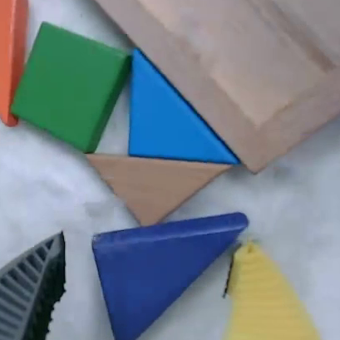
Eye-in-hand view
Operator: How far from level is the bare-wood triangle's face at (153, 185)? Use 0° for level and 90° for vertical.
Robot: 5 degrees
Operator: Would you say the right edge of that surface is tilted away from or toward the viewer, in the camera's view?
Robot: Toward the viewer
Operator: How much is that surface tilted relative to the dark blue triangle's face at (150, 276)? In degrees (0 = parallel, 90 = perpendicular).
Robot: 17 degrees
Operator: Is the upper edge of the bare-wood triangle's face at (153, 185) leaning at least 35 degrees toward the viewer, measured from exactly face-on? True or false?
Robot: False
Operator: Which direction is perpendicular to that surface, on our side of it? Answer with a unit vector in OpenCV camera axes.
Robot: [-0.23, 0.18, -0.96]
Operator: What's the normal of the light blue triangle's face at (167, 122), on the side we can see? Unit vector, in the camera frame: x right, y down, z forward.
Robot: [-0.16, 0.08, -0.98]
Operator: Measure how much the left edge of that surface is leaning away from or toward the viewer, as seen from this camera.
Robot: 10 degrees away from the viewer
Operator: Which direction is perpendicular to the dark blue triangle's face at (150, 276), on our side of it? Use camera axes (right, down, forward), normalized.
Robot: [0.07, 0.20, -0.98]
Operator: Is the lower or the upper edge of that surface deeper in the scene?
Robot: The lower edge
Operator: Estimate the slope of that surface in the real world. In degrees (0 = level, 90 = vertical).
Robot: 13 degrees
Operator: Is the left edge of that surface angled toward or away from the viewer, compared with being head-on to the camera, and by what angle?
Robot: 1 degree toward the viewer
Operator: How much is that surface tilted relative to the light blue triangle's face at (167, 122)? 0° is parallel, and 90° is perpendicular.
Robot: 15 degrees
